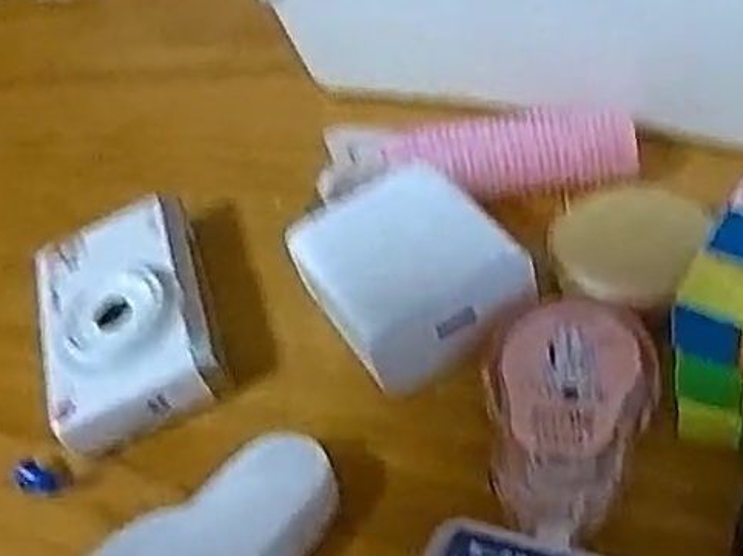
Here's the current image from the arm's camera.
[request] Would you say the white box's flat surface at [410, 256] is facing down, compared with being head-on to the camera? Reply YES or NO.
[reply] NO
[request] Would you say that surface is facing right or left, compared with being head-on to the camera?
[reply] Left.
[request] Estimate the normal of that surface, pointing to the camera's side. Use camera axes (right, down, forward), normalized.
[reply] [-0.23, -0.65, -0.72]
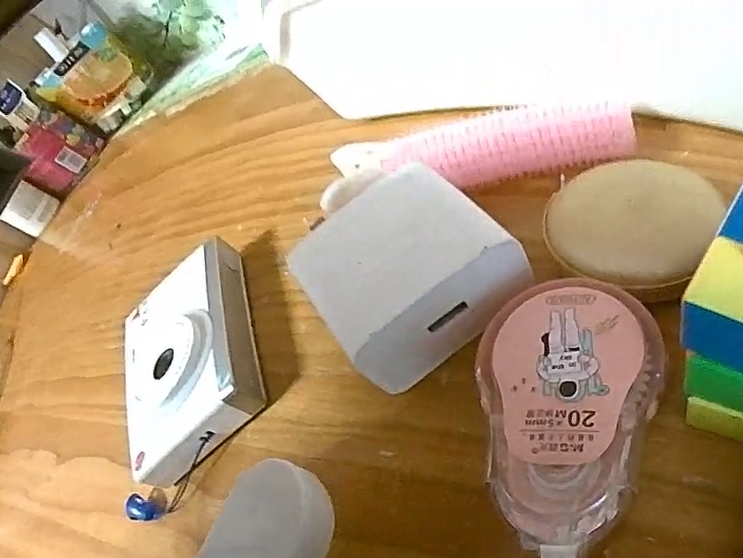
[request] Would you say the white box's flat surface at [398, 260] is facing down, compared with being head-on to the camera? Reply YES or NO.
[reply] NO
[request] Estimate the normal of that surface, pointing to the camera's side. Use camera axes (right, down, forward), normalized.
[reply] [-0.47, -0.54, -0.70]
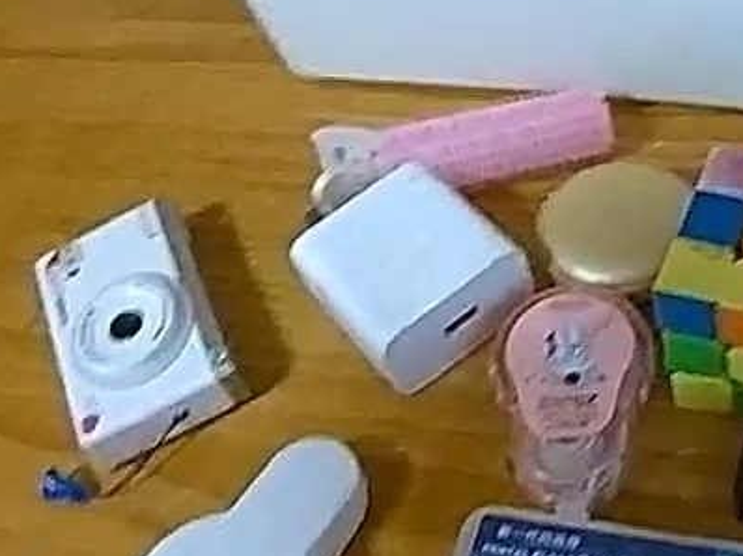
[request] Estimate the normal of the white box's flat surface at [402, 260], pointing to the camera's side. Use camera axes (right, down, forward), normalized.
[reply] [-0.26, -0.58, -0.77]
